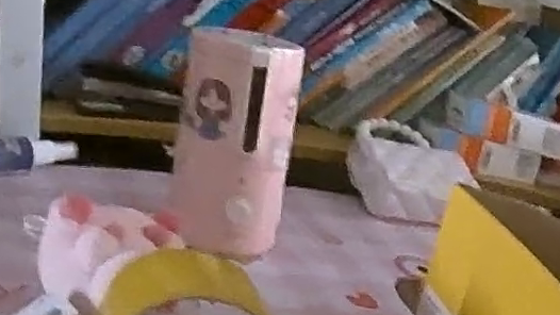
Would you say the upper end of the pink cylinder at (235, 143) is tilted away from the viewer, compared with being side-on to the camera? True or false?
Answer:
false
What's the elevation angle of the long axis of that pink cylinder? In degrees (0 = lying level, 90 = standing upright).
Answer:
89°
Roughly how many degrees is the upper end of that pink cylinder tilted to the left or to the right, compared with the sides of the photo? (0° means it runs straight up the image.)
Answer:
to the right by 9°
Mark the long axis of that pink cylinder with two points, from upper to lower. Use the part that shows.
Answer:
(252, 32) and (216, 255)
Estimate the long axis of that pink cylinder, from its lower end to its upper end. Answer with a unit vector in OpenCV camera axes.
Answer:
[0.20, -0.95, -0.25]
